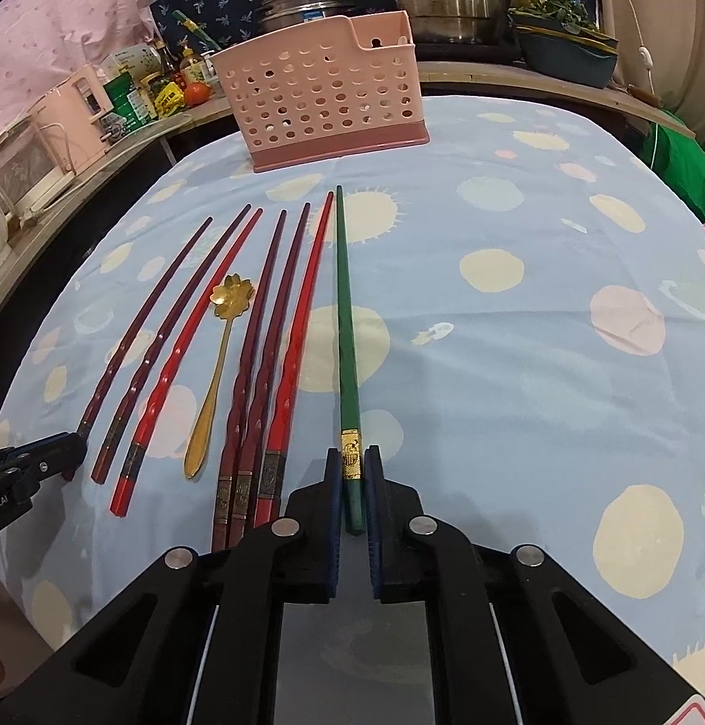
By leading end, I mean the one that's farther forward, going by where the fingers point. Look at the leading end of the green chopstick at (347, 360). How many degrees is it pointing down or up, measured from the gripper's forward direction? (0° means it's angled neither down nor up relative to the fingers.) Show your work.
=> Ends: upper (339, 185); lower (356, 535)
Axis, lower to upper (right, down, forward): (-0.05, -0.80, 0.59)
Fingers: (0.00, -0.22, 0.98)
Result: 41 deg up
